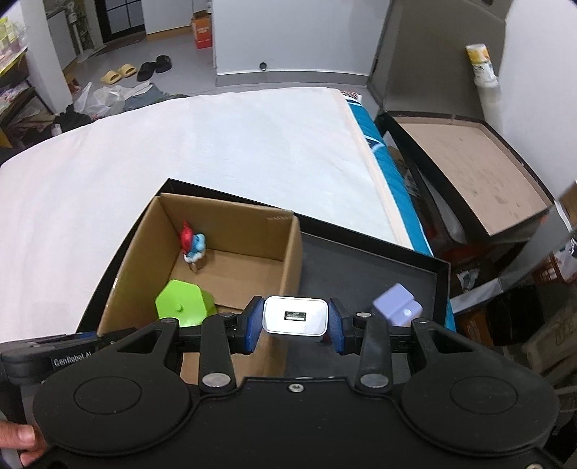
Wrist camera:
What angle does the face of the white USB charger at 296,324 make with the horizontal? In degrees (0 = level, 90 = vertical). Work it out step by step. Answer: Normal (right, down, forward): [-0.04, -0.39, -0.92]
Up: [0.04, -0.50, -0.86]
Result: 9 degrees
